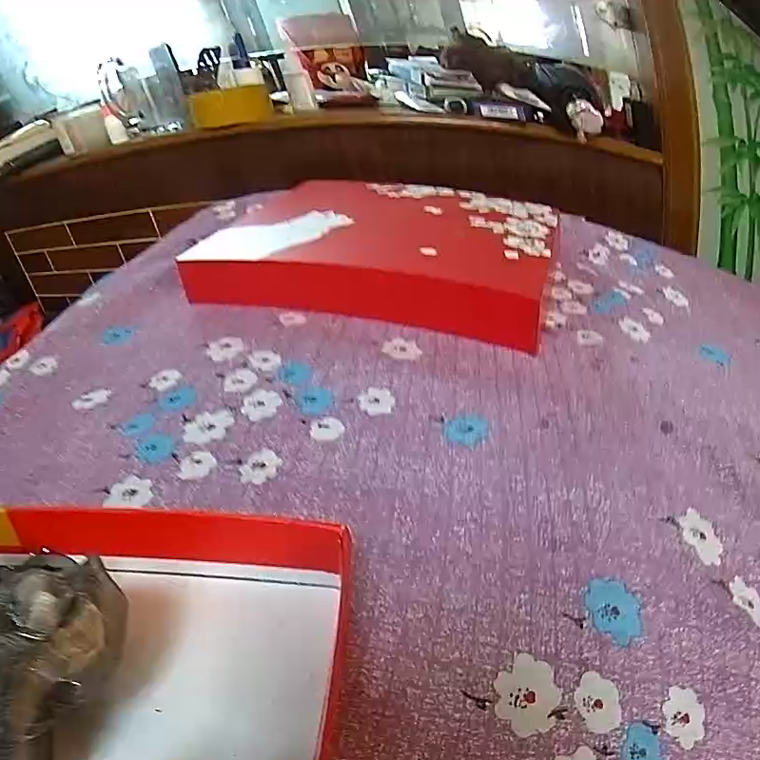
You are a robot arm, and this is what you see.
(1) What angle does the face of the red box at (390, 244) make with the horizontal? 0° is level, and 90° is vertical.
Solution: 1 deg
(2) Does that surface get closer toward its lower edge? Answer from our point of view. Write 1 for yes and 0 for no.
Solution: 1
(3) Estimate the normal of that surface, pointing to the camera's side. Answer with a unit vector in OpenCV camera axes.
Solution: x=-0.02, y=-0.84, z=-0.54
